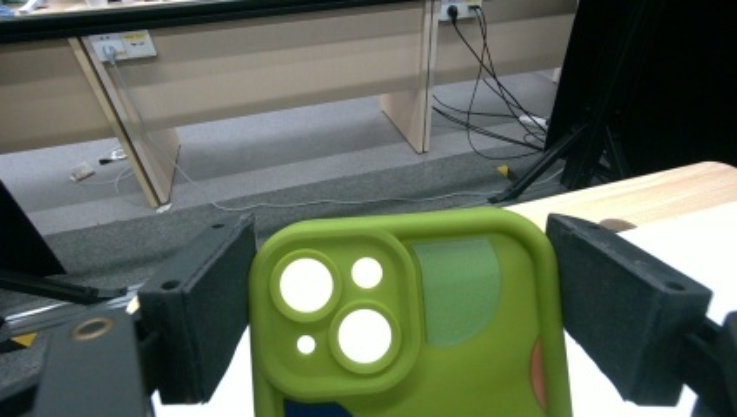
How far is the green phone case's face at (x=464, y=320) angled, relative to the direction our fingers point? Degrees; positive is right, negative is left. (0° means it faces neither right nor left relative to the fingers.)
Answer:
3
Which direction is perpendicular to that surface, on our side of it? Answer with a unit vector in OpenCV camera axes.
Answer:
[0.05, -0.04, -1.00]
